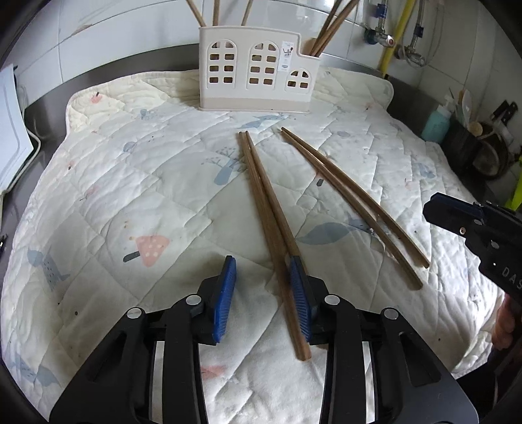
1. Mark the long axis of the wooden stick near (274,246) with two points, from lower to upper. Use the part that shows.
(304,360) and (242,131)
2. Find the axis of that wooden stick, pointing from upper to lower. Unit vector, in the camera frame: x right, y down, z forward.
(0.20, 0.78, -0.60)
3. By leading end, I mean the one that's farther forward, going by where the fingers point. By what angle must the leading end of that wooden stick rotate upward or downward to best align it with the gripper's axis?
Turn it down by 37 deg
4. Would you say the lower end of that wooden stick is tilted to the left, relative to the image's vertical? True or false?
False
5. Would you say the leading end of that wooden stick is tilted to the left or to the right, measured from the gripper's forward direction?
Left
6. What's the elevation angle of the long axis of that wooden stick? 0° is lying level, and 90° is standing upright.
1 deg
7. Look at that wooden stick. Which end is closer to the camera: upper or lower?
Lower
